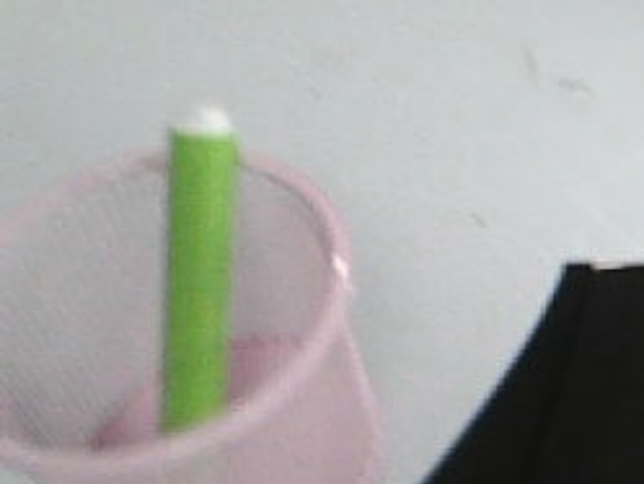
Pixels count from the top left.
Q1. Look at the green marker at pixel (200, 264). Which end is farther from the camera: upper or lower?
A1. lower

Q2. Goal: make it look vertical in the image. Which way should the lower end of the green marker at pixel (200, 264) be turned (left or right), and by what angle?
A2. turn it right by 2°

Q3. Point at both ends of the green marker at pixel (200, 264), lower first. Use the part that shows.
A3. (195, 428) and (205, 107)

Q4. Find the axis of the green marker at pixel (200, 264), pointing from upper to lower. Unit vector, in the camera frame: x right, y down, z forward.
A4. [-0.03, 0.84, 0.54]

